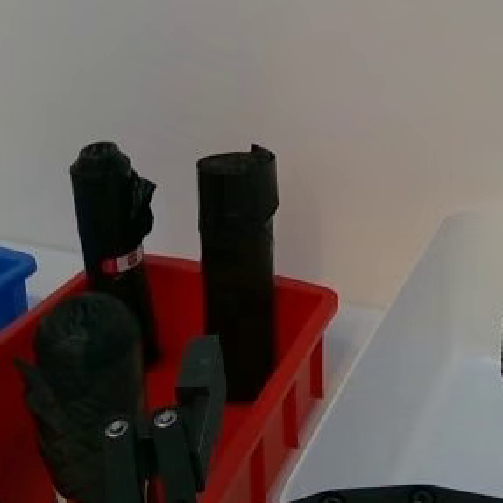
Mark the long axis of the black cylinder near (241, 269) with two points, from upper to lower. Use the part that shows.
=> (235, 146) and (247, 400)
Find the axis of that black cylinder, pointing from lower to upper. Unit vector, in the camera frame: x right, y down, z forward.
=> x=-0.05, y=-0.89, z=-0.45
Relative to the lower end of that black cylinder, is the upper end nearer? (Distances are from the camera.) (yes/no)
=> Yes
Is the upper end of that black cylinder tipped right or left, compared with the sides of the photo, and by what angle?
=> 3° left
